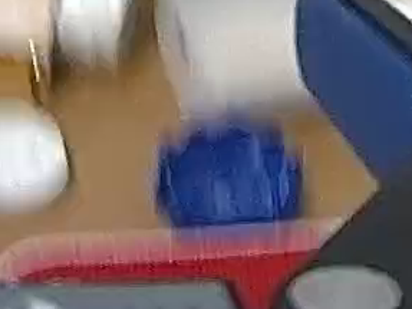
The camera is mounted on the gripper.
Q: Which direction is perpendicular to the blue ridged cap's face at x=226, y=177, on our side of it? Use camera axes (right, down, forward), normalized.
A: (0.17, -0.48, -0.86)
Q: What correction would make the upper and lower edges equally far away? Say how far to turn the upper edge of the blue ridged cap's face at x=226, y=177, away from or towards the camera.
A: turn it towards the camera by 28 degrees
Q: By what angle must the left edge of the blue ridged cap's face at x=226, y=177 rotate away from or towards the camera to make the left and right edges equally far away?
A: turn it away from the camera by 12 degrees
